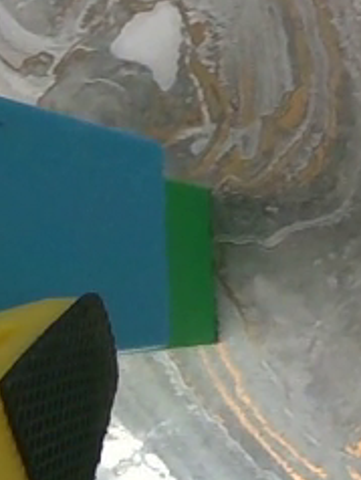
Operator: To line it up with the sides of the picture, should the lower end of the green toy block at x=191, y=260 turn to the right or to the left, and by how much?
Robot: Turn it 1° left.
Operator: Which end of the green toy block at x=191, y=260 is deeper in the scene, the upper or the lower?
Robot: Upper.
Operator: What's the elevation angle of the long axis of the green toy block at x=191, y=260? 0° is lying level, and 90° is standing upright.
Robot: 6°.
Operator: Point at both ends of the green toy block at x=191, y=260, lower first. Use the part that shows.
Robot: x=193, y=345 and x=189, y=179
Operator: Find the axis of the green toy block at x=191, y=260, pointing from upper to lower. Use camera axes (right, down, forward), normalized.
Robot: (0.04, 0.97, -0.24)
